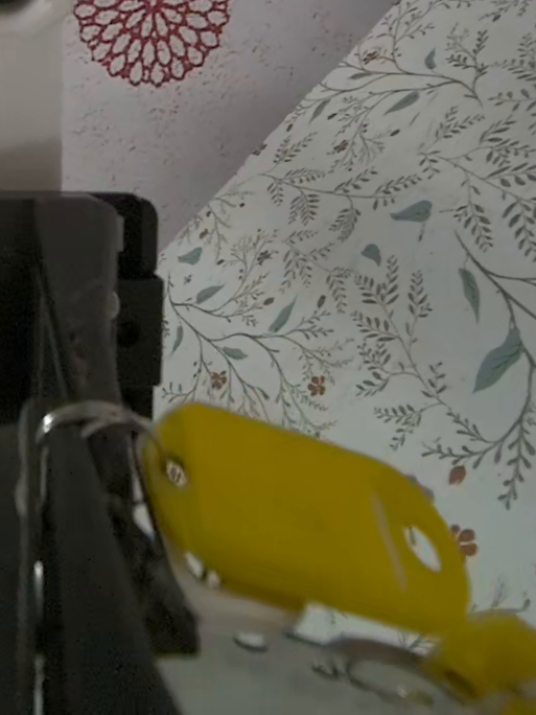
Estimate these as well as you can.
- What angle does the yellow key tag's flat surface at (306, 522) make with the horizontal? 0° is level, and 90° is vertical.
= 64°
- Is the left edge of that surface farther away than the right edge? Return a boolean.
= false
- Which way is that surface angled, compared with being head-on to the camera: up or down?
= up
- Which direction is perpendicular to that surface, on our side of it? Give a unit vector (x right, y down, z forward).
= [0.48, -0.58, -0.65]
